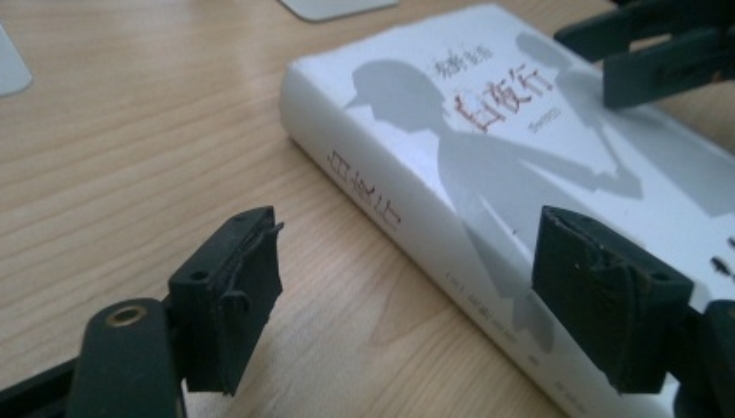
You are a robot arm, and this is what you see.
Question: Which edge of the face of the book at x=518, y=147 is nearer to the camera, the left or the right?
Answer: left

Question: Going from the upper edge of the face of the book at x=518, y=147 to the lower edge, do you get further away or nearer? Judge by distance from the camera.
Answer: nearer

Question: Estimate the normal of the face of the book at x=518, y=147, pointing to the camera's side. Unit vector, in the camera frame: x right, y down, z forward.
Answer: (0.22, -0.56, -0.80)

